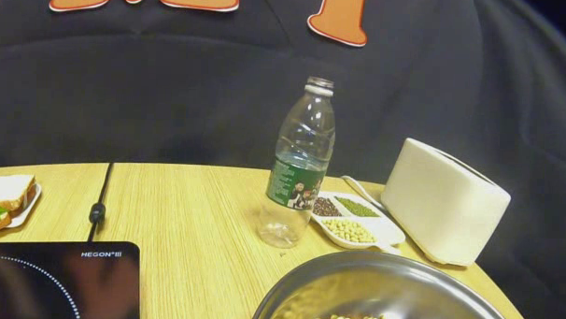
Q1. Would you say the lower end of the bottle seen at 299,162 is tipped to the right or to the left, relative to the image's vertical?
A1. Left

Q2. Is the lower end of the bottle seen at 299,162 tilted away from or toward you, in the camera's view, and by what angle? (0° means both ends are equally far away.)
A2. Away by 8°

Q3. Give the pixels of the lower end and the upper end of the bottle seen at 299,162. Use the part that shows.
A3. 274,246 and 318,77

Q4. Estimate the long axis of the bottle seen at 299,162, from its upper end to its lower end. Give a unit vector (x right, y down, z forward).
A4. (-0.22, 0.97, 0.13)

